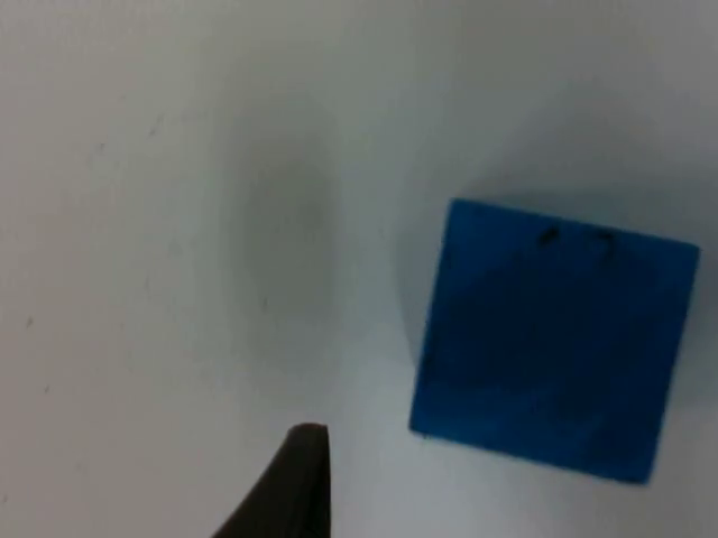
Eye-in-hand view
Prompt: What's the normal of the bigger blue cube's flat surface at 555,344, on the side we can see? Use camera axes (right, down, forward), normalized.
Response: (-0.15, 0.01, -0.99)

